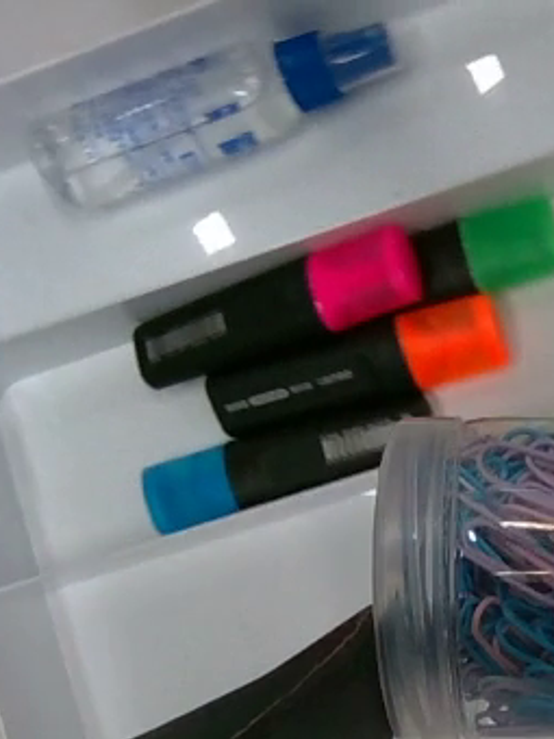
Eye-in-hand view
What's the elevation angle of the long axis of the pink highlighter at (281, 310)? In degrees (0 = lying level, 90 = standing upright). 7°
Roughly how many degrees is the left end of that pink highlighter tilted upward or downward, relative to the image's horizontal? 22° down
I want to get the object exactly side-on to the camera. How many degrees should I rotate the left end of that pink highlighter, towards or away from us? turn it 27° towards us
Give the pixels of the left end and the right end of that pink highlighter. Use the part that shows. (138, 367) and (415, 257)
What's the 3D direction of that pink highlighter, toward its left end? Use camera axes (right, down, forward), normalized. (-0.81, 0.34, 0.48)
